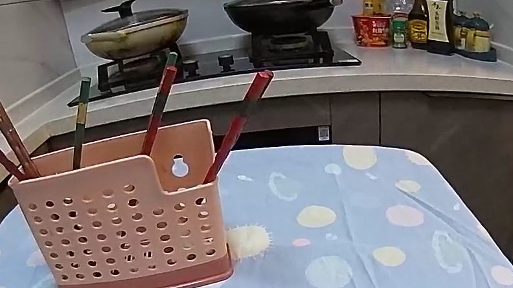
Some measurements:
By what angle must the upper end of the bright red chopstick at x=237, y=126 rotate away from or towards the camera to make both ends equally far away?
Turn it away from the camera by 34°.
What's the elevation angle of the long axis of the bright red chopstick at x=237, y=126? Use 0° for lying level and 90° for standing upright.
56°.
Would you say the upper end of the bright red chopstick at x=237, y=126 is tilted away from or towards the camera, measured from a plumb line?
Towards.
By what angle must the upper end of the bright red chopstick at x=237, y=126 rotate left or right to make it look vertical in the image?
Turn it left by 28°.
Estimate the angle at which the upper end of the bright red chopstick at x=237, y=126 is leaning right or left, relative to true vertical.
Right by 30°.
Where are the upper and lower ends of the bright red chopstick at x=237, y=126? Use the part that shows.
x=268, y=69 and x=206, y=184
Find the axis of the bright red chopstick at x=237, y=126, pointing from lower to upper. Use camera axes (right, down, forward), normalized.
[0.42, -0.71, -0.56]
